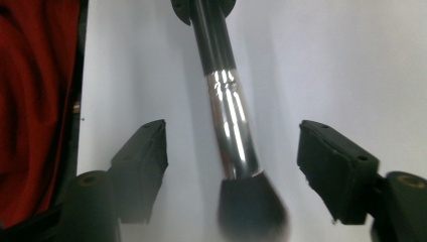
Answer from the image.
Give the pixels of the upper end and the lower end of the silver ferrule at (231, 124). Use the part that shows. (220, 70) and (242, 178)
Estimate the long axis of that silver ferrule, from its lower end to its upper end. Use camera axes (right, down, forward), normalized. x=-0.20, y=-0.98, z=0.06
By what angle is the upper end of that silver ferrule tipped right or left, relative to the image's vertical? Left by 12°
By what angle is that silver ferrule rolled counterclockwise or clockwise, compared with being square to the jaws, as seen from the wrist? Counterclockwise by 12°
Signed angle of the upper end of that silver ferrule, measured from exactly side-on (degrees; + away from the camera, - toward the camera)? 2
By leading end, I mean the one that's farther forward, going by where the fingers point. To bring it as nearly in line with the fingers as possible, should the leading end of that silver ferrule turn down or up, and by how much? Turn it down by 68°
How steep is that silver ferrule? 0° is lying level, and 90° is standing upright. 2°
